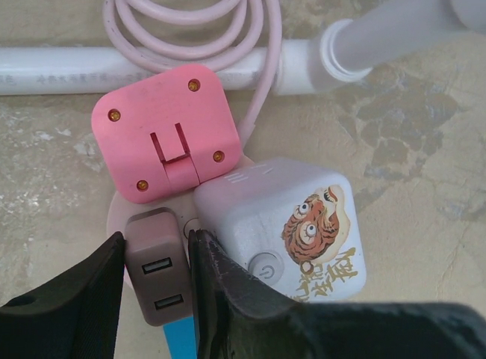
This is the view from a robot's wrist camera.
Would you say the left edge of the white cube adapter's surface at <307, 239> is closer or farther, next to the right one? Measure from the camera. closer
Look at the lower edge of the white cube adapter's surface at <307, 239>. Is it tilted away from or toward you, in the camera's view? away
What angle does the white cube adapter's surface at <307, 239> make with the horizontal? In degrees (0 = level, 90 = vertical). 4°
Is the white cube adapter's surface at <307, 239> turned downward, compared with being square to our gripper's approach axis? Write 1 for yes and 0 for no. 0
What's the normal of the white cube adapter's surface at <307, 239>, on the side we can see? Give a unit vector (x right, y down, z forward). (0.32, 0.13, -0.94)
